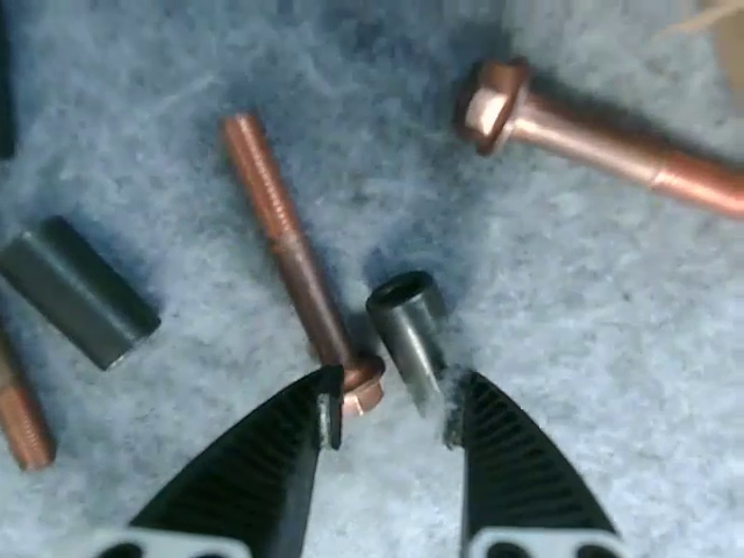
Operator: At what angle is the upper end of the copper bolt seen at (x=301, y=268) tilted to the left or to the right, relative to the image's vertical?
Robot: left by 26°
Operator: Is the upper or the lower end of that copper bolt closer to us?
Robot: upper
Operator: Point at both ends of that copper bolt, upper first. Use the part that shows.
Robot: (x=229, y=117) and (x=368, y=410)
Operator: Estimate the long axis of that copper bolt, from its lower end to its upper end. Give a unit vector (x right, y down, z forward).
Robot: (-0.39, -0.89, -0.24)
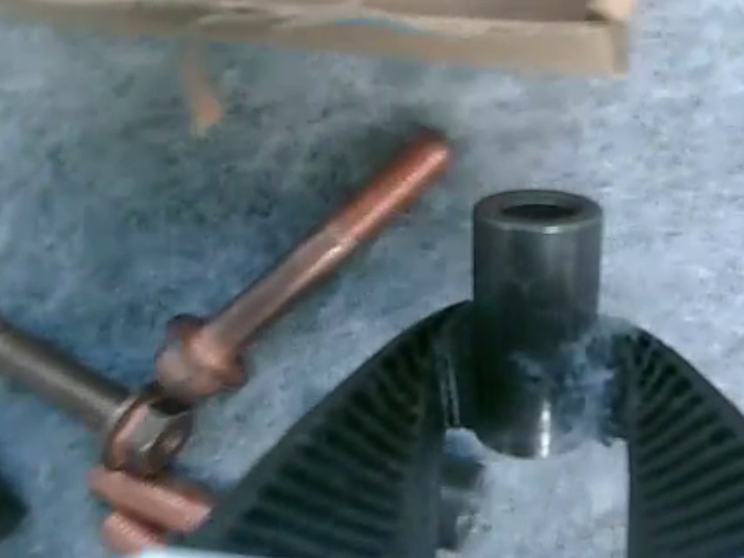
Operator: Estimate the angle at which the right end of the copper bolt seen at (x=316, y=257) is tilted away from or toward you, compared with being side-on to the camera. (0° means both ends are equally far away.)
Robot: toward by 14°
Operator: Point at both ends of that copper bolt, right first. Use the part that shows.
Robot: (x=446, y=142) and (x=166, y=389)
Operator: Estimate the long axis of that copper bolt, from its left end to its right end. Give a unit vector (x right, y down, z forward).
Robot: (0.72, -0.66, -0.20)
